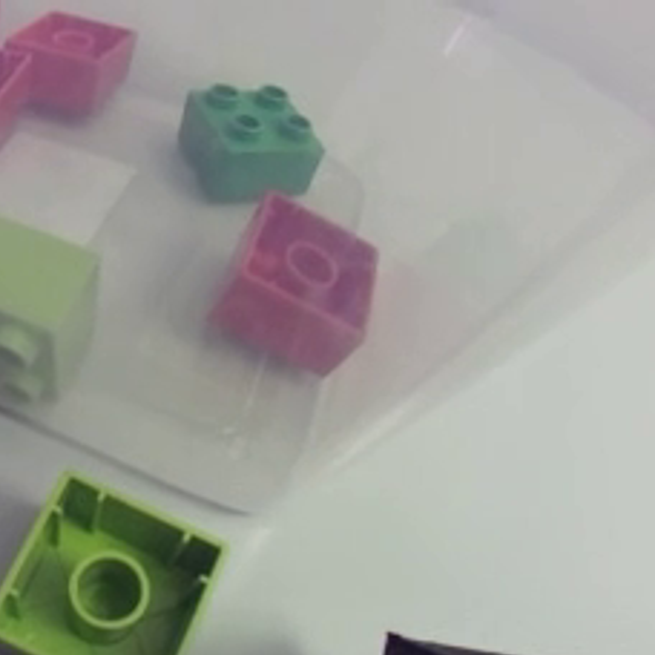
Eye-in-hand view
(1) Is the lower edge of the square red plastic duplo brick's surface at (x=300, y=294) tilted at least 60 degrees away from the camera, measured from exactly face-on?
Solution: Nope
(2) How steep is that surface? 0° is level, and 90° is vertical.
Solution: 84 degrees
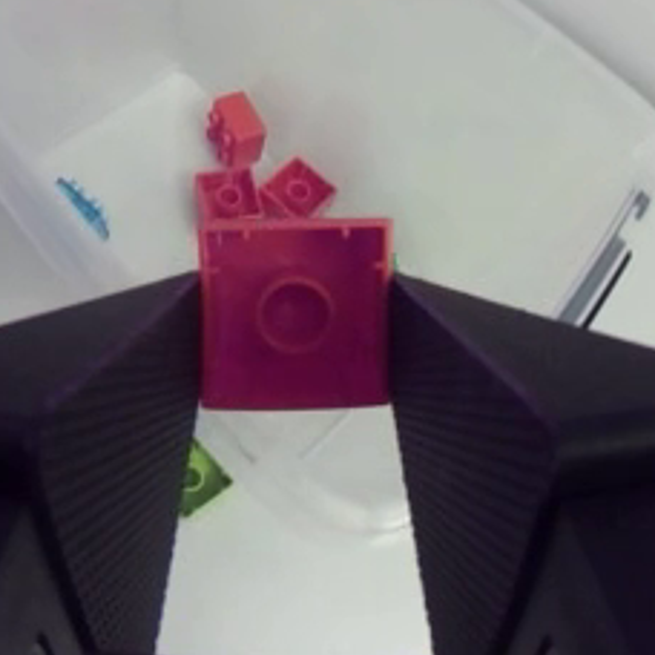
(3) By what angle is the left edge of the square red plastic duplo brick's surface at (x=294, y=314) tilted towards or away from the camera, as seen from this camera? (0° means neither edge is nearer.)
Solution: 0 degrees
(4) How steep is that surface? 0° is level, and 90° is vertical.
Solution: 33 degrees
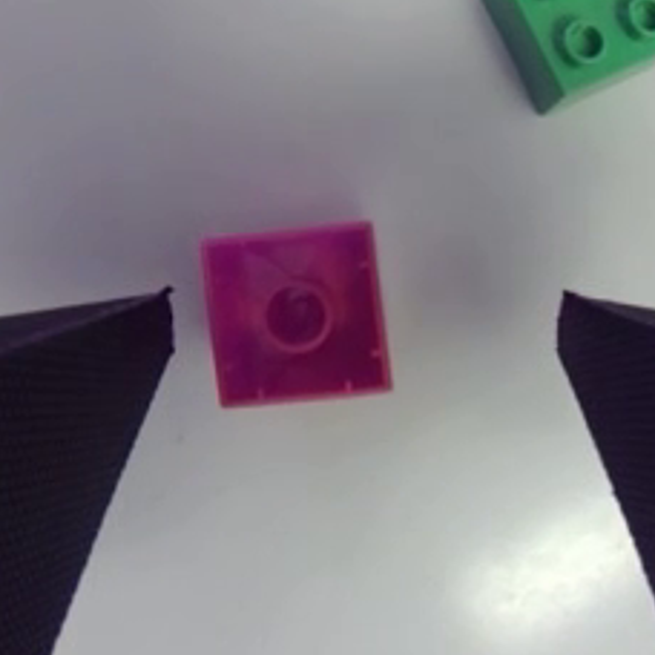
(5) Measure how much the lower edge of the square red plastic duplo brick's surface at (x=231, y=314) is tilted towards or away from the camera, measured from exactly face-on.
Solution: Away by 2 degrees
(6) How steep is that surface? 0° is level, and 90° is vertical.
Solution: 3 degrees
